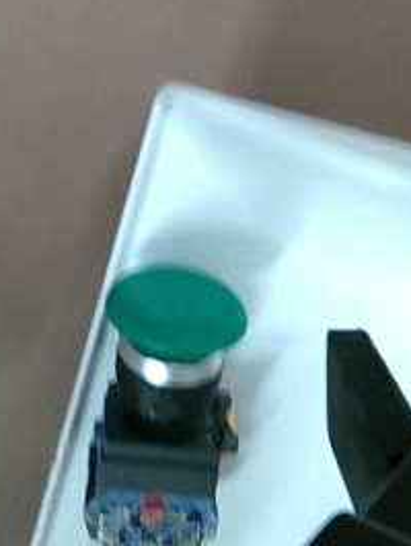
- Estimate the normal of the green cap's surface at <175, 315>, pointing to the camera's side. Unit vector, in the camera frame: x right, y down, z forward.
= x=0.13, y=-0.66, z=-0.74
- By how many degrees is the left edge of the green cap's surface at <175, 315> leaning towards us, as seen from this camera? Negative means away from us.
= 8
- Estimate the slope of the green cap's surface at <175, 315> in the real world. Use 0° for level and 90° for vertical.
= 68 degrees
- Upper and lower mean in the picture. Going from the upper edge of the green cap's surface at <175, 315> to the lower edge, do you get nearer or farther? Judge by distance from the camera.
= nearer
